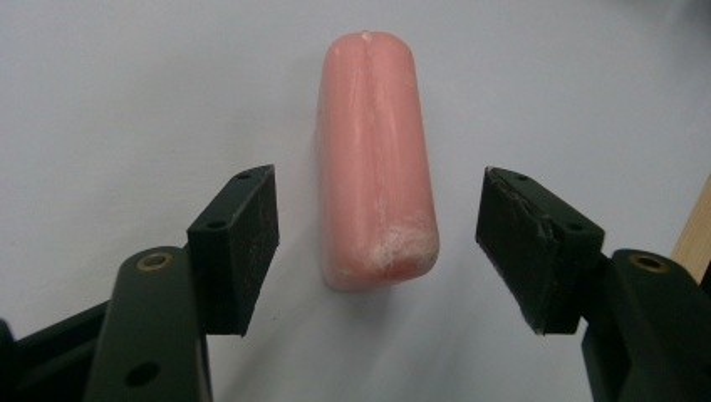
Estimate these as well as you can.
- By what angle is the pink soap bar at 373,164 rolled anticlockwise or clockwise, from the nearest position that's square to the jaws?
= Anticlockwise by 3°
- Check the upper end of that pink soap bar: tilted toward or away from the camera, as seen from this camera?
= Away from the camera
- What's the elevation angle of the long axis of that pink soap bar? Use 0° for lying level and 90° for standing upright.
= 0°
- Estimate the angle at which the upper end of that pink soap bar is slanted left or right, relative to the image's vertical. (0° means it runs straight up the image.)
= Left by 4°
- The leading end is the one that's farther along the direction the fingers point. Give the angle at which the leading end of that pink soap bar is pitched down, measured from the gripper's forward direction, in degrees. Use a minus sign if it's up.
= -55
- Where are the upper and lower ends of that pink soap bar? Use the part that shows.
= 364,32 and 381,289
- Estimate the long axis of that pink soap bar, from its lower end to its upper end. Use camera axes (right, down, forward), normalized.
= x=-0.05, y=-0.95, z=0.31
